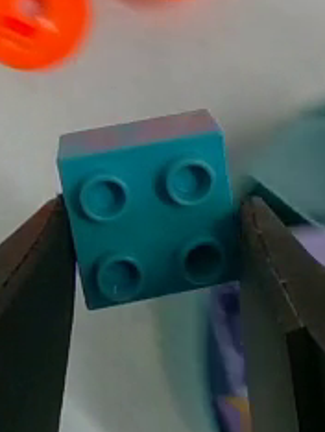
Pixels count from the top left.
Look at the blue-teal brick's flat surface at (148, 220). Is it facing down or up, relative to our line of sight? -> Down.
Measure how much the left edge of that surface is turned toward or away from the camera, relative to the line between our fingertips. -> Toward the camera by 7 deg.
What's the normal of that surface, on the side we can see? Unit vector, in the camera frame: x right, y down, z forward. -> x=0.10, y=0.33, z=-0.94
